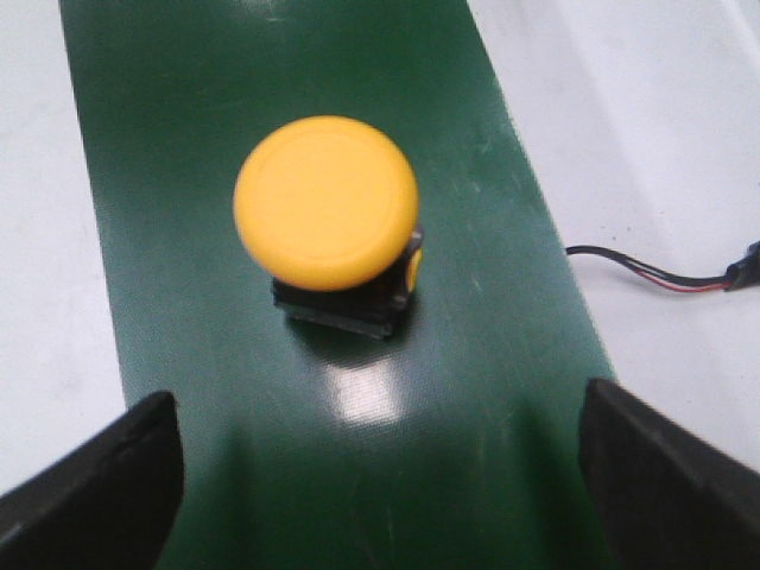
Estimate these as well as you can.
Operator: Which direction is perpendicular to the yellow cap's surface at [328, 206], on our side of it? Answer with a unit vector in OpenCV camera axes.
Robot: x=0.02, y=-0.24, z=-0.97
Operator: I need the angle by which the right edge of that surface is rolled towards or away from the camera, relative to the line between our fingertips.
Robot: 2° away.
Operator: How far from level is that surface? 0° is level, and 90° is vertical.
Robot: 1°.
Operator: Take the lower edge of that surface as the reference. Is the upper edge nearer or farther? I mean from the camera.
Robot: Farther.
